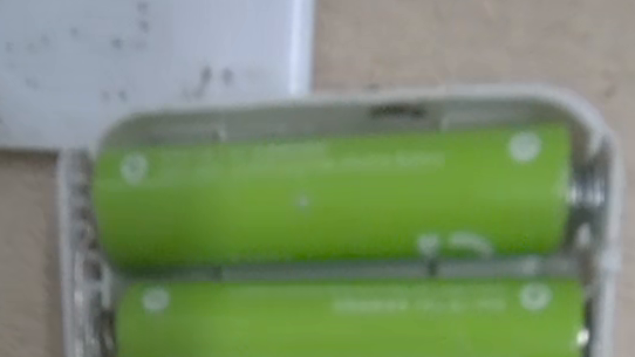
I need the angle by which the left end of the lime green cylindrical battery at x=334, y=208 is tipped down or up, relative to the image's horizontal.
2 deg down.
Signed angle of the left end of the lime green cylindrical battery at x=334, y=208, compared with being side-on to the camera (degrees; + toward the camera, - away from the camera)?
-7
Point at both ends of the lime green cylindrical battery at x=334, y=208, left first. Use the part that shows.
x=95, y=218 and x=577, y=199
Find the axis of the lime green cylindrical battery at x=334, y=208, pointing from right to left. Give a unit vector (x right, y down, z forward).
x=-0.99, y=0.04, z=0.14
